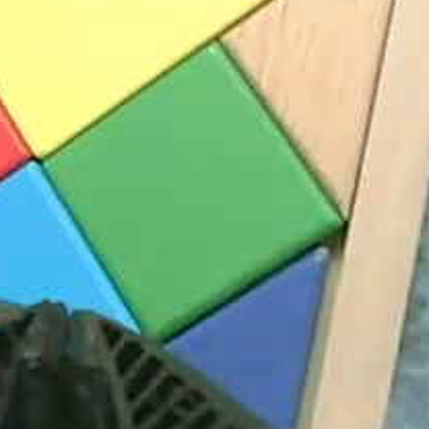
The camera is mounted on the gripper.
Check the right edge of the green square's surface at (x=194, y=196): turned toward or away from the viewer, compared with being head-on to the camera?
Toward

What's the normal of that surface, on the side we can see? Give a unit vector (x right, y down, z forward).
(-0.22, -0.05, -0.97)

